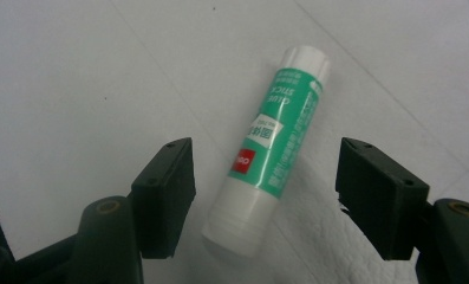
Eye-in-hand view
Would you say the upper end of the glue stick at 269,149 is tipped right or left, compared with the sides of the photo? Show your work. Ends: upper 311,46; lower 227,252
Result: Right
